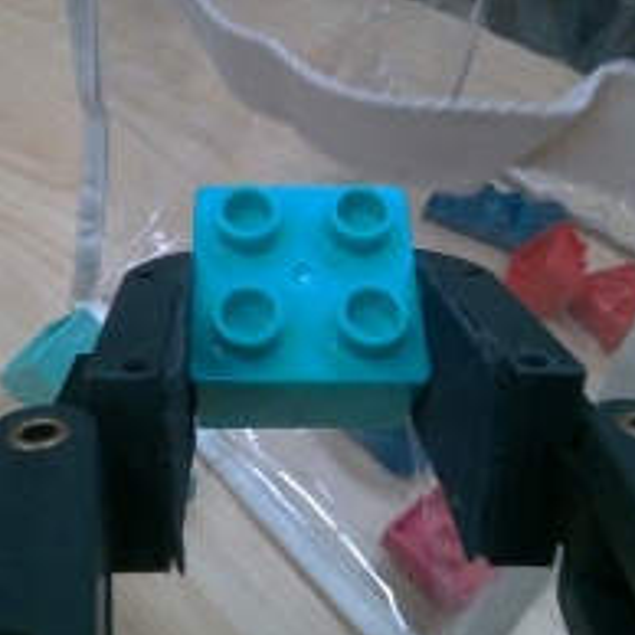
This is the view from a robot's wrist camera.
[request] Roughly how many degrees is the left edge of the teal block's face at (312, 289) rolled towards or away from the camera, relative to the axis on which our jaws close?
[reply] away from the camera by 1 degree
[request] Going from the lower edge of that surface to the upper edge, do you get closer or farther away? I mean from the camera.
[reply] farther away
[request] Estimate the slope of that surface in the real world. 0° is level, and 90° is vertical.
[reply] 14 degrees
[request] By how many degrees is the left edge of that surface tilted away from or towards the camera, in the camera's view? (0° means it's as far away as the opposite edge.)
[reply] towards the camera by 5 degrees
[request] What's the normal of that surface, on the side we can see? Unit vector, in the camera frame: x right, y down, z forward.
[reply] (0.08, -0.48, -0.87)
